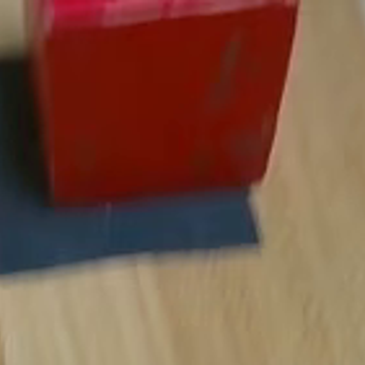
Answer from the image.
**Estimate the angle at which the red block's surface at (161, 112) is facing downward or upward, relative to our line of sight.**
Down by 42 degrees

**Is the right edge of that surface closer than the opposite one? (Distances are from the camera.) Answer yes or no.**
No

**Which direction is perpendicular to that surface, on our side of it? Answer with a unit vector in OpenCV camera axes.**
[0.19, 0.70, -0.68]

